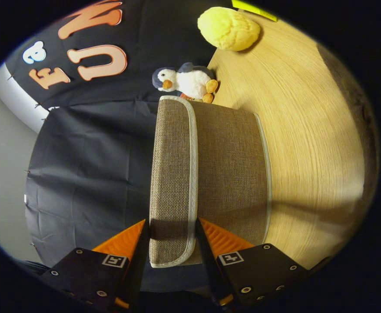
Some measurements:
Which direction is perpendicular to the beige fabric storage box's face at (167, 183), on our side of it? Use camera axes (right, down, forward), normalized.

x=0.39, y=-0.27, z=-0.88

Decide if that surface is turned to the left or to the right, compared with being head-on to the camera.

Right

